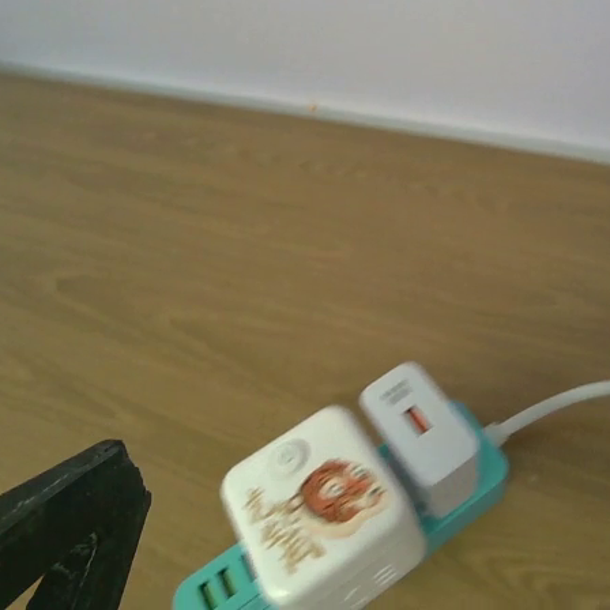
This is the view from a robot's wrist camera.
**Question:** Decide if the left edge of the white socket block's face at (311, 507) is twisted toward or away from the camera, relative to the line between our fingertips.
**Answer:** away from the camera

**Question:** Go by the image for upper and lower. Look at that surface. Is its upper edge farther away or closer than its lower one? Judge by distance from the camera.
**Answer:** farther away

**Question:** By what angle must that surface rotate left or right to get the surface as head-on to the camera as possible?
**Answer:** turn it 18° right

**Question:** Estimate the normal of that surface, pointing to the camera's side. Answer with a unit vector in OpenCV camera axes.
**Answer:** x=-0.29, y=-0.62, z=-0.73

